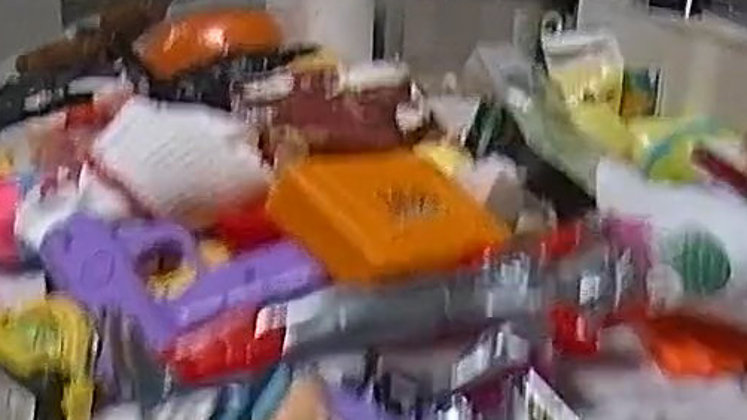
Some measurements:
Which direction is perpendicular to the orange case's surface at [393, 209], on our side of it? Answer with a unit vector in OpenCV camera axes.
(0.43, -0.78, -0.45)
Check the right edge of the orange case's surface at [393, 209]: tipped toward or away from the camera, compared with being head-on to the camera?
away
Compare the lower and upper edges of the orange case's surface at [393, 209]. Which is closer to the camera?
lower
